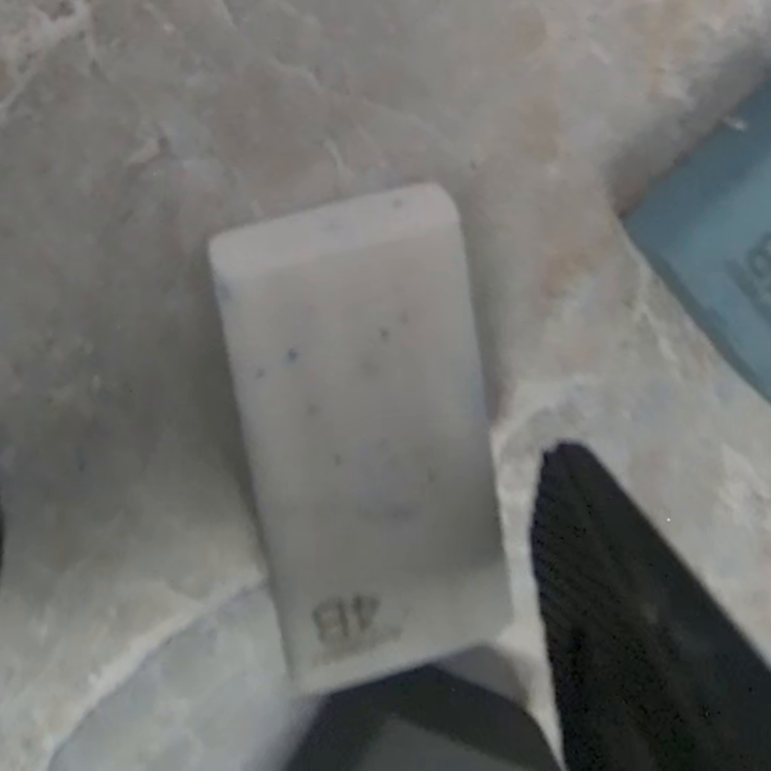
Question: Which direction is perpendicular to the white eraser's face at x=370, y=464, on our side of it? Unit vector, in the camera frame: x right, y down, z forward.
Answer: [0.25, 0.54, -0.80]

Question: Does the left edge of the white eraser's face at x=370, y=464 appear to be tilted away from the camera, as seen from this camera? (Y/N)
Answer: N

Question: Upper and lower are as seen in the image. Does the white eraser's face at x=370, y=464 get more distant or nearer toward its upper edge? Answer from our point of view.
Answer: Nearer.

